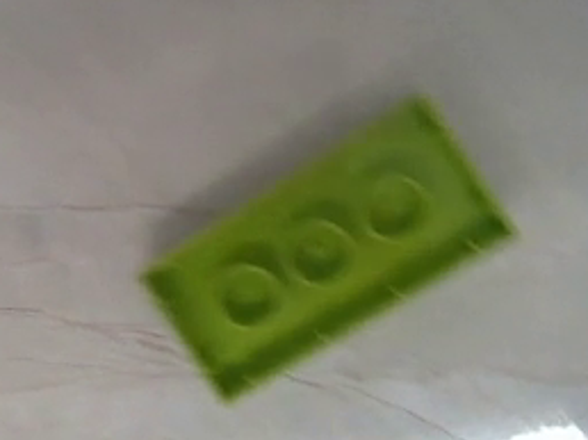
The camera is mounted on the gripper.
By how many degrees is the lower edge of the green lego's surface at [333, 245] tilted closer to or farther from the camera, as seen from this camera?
6° farther from the camera
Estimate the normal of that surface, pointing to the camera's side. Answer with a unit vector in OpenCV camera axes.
x=0.02, y=0.07, z=-1.00
